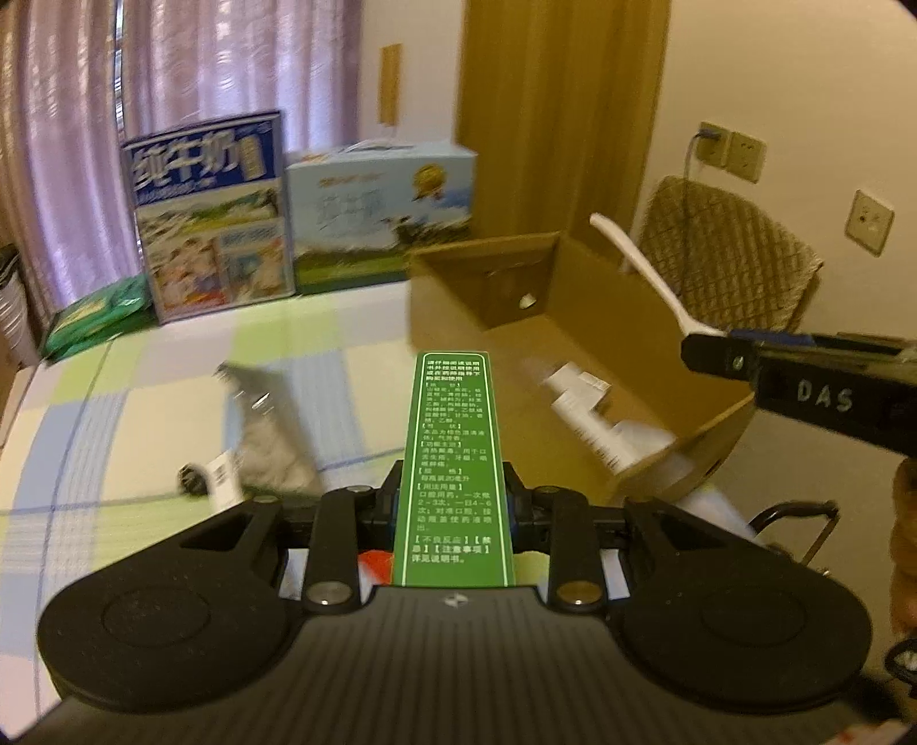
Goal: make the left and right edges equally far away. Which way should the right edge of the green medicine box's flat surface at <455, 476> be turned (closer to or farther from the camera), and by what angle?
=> turn it 1 degree closer to the camera
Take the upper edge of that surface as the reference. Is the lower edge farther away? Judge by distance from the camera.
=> no
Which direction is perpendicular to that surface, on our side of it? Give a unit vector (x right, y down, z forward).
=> (0.02, -0.81, -0.58)
